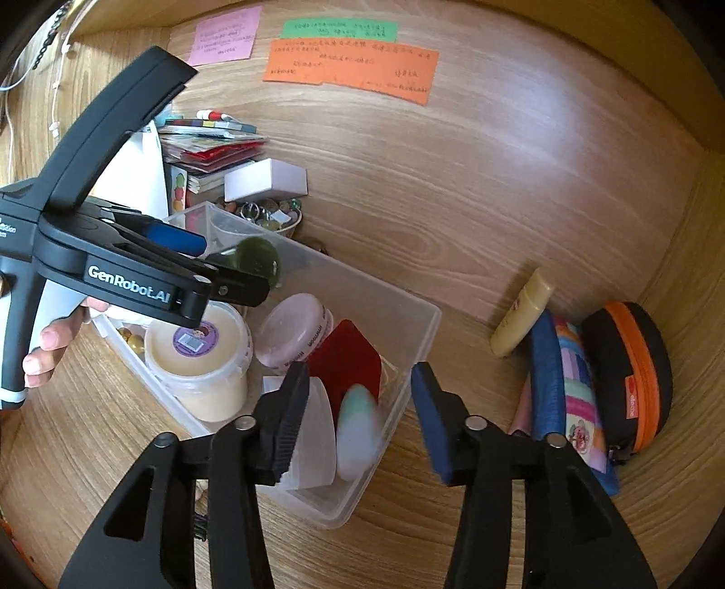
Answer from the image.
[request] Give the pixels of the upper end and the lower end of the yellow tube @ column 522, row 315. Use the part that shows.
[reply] column 548, row 275 and column 493, row 354
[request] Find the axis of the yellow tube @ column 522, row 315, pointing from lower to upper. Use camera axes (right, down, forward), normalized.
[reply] (0.21, -0.76, -0.62)
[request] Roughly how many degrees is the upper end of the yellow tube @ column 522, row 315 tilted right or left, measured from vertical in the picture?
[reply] 35° right.
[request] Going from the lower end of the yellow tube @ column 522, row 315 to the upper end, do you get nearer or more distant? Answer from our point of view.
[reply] Nearer.
